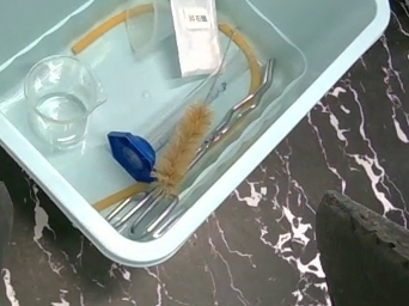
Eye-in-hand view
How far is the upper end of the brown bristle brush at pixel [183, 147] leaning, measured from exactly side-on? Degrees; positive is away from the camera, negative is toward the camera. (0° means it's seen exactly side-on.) 31
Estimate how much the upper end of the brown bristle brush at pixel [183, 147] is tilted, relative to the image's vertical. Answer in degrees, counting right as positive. 27
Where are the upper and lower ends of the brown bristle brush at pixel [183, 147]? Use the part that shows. [205, 104] and [161, 190]
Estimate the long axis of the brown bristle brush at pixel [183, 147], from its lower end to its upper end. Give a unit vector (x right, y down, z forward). x=0.37, y=-0.77, z=0.52
